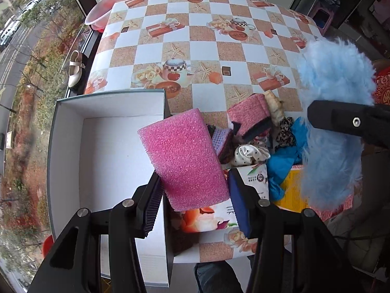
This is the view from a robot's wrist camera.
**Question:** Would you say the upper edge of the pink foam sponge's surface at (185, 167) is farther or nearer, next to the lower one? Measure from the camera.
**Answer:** Nearer.

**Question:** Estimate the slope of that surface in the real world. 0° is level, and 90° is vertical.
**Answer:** 21 degrees.

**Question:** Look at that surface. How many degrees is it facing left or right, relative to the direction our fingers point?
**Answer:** 1 degree left.

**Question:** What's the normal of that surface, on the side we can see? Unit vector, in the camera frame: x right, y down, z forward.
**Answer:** x=-0.01, y=0.22, z=-0.98

